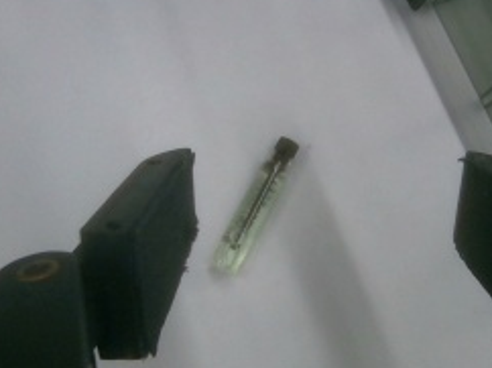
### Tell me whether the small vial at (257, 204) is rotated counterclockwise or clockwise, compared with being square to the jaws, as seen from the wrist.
clockwise

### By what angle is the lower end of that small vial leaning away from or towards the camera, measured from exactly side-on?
3° towards the camera

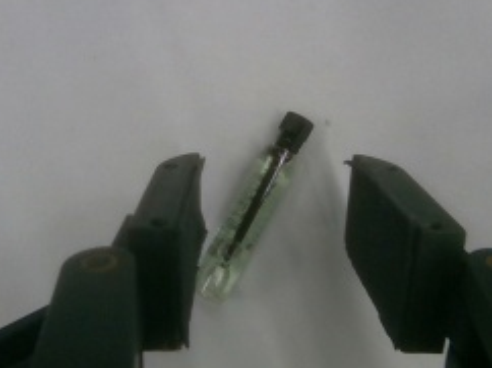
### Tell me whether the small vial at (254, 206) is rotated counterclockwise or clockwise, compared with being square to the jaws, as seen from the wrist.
clockwise

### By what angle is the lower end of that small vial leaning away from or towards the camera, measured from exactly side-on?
4° away from the camera

